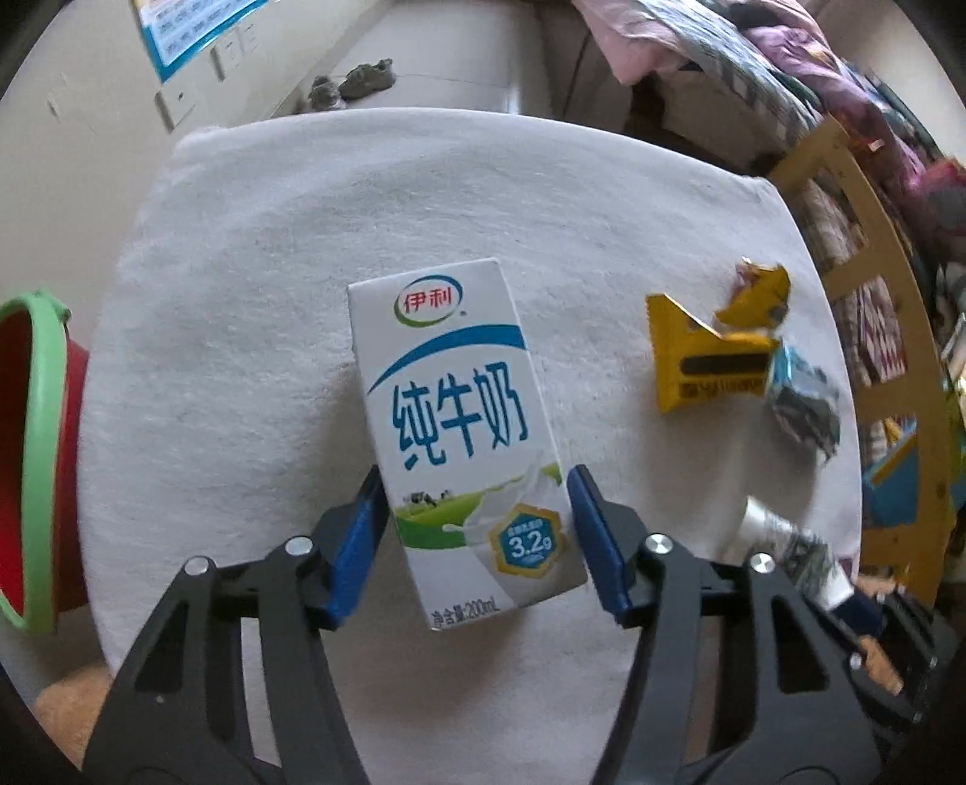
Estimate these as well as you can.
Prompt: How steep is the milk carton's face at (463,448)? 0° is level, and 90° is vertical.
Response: 1 degree

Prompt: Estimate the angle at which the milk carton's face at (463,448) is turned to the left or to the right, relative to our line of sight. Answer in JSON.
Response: {"direction": "right", "degrees": 5}

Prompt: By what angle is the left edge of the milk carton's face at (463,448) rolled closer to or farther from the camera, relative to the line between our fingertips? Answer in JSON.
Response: {"direction": "closer", "degrees": 7}

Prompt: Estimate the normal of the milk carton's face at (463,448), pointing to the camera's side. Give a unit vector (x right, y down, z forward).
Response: (0.14, -0.22, -0.96)

